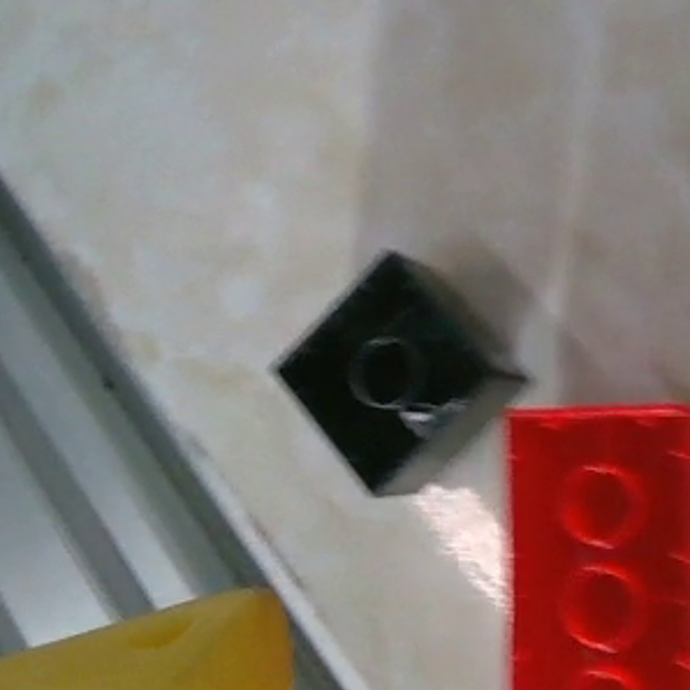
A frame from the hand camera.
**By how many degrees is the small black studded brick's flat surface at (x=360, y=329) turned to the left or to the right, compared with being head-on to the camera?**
Left by 27 deg.

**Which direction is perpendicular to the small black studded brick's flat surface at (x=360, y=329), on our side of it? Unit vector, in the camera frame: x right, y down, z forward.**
(-0.47, -0.01, -0.88)

